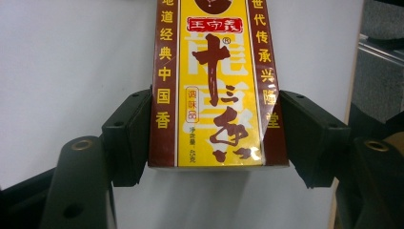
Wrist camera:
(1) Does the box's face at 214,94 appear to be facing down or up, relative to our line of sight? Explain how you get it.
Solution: Normal (right, down, forward): (0.04, -0.32, -0.95)
Result: up
